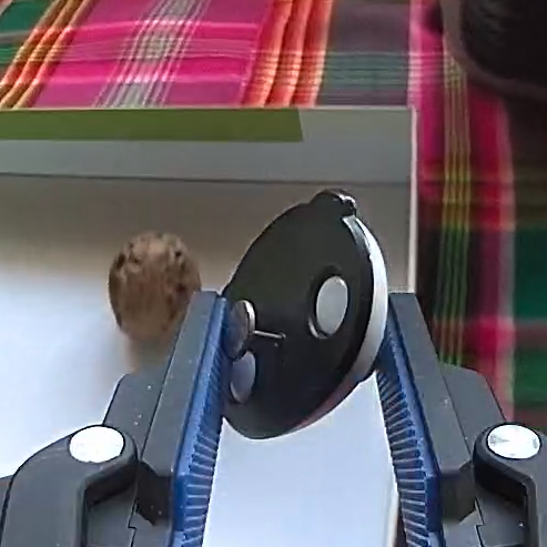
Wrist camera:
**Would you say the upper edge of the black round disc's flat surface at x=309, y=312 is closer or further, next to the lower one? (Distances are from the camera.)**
further

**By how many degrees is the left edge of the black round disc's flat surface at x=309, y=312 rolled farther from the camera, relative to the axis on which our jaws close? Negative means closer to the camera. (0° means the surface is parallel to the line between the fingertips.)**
50

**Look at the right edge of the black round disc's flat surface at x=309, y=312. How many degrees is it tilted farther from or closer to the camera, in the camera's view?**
closer by 50°

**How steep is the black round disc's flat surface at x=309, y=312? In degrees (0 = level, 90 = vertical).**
43°

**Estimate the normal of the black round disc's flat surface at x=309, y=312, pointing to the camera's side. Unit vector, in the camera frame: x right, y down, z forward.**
(-0.78, -0.24, -0.58)

